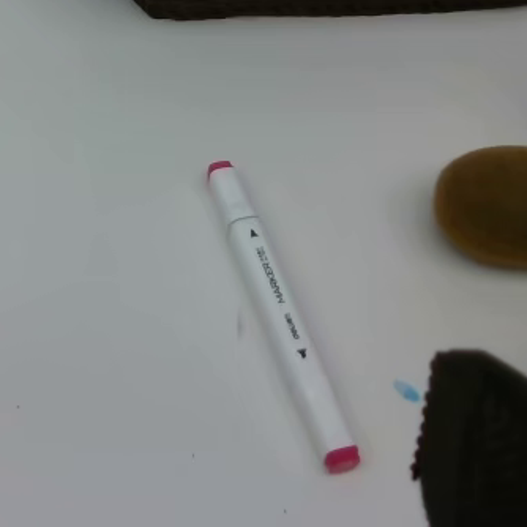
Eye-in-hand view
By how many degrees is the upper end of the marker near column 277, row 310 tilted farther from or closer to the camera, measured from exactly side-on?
28 deg farther
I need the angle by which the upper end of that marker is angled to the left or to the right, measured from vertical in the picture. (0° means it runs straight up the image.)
23 deg left
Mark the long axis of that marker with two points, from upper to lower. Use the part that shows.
column 216, row 162 and column 345, row 471
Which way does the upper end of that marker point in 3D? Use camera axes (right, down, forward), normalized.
(-0.32, -0.81, 0.49)
